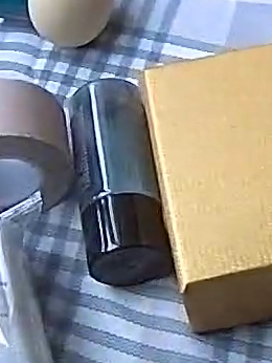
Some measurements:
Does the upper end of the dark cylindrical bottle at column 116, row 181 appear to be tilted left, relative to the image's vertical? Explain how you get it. Ends: upper column 101, row 78; lower column 134, row 284
Result: Yes
